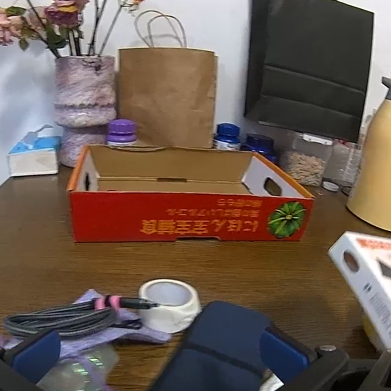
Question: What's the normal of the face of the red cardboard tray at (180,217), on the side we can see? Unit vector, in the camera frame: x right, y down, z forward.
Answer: [0.21, 0.45, -0.87]

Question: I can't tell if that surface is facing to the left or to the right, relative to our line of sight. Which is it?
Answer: right

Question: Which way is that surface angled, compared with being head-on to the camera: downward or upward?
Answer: down

